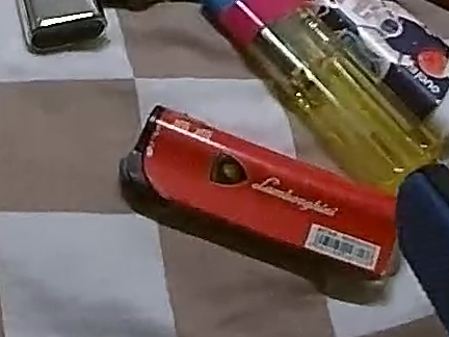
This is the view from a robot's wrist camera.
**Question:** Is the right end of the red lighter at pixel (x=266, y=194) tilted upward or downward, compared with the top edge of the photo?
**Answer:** down

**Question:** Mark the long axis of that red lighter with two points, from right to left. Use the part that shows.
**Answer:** (x=402, y=242) and (x=131, y=141)

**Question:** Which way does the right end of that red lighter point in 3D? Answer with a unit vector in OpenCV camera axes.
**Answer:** (0.93, 0.37, 0.00)

